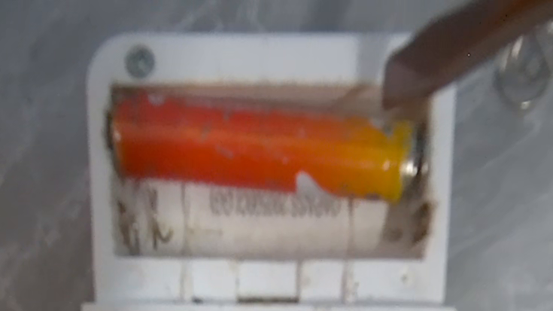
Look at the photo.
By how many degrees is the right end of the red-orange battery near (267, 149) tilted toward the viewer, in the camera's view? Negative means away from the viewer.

4

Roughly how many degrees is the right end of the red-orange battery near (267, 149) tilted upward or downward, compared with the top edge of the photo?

7 degrees down

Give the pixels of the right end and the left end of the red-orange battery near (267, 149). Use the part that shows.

(422, 167) and (108, 130)

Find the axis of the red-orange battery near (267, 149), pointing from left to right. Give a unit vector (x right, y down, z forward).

x=0.99, y=0.10, z=-0.05

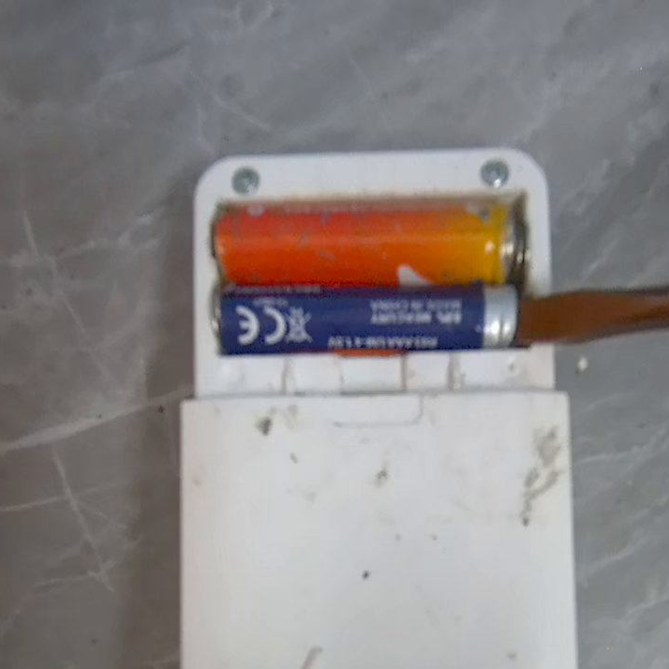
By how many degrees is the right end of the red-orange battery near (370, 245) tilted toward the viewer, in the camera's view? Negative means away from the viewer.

3

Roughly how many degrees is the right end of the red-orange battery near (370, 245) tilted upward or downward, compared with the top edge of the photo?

1 degree up

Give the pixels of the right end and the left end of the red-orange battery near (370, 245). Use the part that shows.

(525, 243) and (213, 247)

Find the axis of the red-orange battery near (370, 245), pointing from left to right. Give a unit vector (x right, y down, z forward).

x=0.99, y=-0.02, z=-0.10

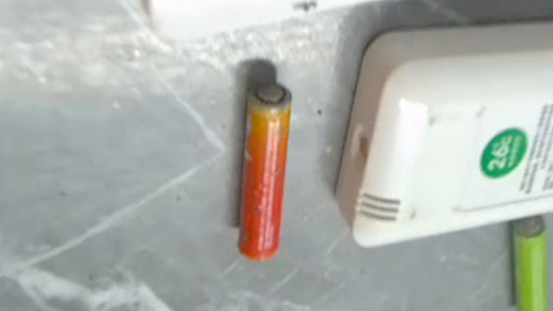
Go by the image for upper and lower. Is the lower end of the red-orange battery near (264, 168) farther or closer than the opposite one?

farther

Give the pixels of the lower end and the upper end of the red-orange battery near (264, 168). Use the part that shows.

(258, 260) and (270, 83)

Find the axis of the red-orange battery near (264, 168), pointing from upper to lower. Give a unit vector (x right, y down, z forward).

x=-0.05, y=0.79, z=0.61

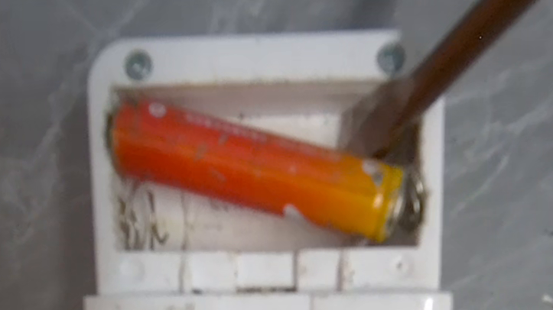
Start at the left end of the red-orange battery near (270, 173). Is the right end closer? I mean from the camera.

yep

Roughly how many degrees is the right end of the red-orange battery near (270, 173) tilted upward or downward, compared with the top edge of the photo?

16 degrees down

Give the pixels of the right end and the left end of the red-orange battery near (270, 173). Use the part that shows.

(420, 217) and (108, 126)

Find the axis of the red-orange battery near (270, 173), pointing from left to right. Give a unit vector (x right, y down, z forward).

x=0.96, y=0.23, z=-0.16

